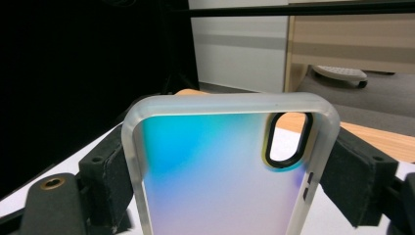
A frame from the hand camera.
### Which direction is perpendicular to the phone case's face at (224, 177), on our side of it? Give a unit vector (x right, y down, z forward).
(0.07, 0.42, -0.91)

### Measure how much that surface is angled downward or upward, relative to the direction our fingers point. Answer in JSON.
{"direction": "down", "degrees": 8}

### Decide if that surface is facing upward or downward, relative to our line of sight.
Down.

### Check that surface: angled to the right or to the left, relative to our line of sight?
Right.

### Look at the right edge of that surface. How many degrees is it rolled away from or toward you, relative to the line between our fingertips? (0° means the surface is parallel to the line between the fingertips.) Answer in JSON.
{"direction": "away", "degrees": 4}

